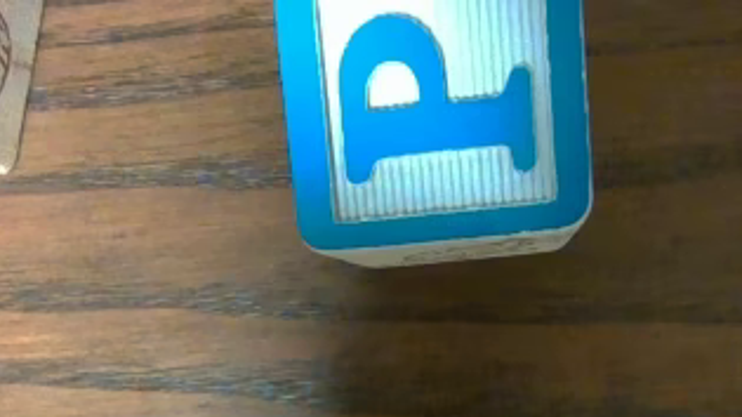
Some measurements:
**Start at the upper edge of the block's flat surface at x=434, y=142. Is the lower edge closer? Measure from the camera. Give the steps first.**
Normal (right, down, forward): x=-0.18, y=-0.10, z=-0.98
Result: Yes

